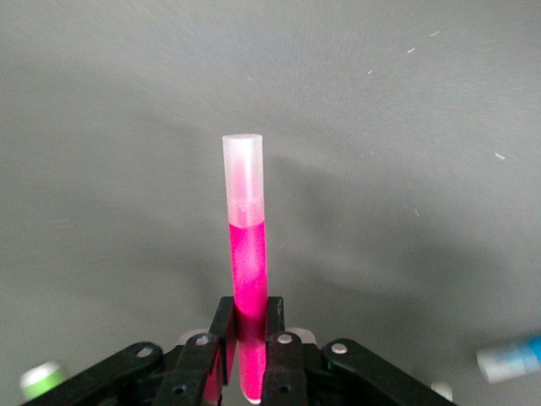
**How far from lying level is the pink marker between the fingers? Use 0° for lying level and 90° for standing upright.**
0 degrees.

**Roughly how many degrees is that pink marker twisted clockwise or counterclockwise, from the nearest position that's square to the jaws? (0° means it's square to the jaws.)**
0 degrees.

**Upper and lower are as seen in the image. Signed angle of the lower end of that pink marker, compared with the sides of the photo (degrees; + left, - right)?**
-3

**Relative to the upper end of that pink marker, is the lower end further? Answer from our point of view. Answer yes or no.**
Yes.

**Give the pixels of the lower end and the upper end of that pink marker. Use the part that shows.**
(255, 403) and (242, 134)

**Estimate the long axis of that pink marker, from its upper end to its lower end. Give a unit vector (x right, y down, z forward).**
[0.02, 0.95, 0.30]

